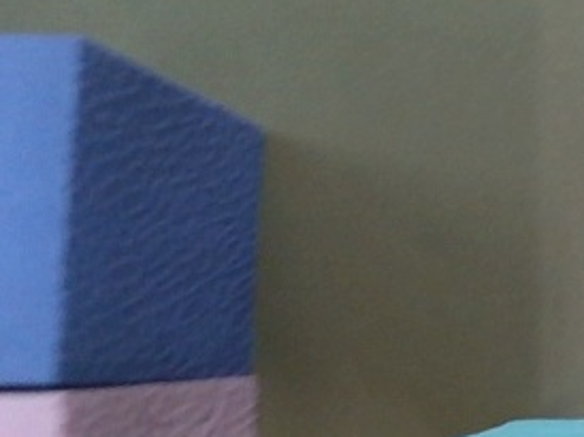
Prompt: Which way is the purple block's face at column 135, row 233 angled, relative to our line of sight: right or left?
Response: right

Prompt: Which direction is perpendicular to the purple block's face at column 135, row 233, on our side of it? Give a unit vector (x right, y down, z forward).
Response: (0.89, -0.01, -0.45)

